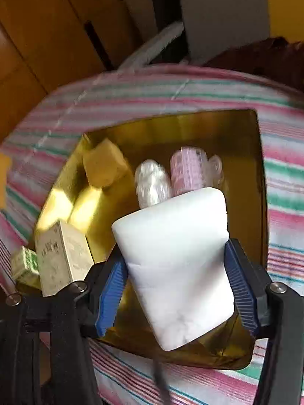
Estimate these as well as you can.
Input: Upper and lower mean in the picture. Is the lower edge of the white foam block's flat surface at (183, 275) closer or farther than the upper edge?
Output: Farther
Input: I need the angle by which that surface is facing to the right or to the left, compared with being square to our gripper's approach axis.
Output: Right by 20 degrees
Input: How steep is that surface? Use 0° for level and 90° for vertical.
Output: 58 degrees
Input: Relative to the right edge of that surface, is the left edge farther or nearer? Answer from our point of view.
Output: Nearer
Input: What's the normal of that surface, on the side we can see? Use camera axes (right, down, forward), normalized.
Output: x=0.24, y=0.24, z=-0.94
